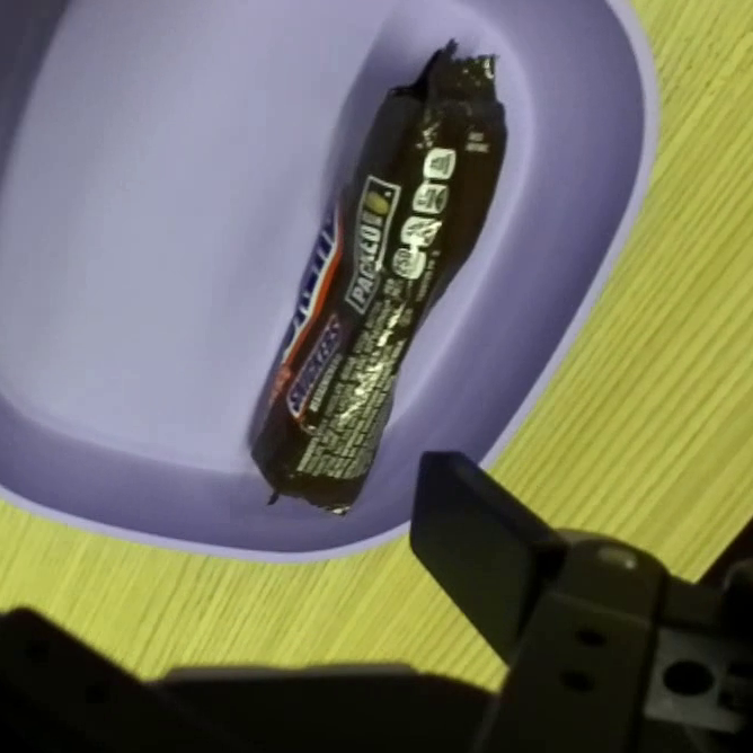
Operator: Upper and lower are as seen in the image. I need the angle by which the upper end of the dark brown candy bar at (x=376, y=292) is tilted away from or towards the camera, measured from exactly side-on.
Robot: 15° towards.
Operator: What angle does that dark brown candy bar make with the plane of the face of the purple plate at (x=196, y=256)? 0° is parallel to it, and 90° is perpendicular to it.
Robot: 2°.
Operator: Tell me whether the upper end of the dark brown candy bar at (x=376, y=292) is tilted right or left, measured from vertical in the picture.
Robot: Right.
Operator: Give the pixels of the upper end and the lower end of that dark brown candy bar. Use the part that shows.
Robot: (x=483, y=50) and (x=282, y=502)
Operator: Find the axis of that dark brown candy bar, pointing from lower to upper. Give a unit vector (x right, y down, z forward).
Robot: [0.37, -0.87, -0.33]
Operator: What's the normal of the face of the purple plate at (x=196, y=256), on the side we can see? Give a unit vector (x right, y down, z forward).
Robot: [0.36, 0.43, -0.83]
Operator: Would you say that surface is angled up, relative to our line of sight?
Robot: Nope.
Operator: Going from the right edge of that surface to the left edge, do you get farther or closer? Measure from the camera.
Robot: Closer.
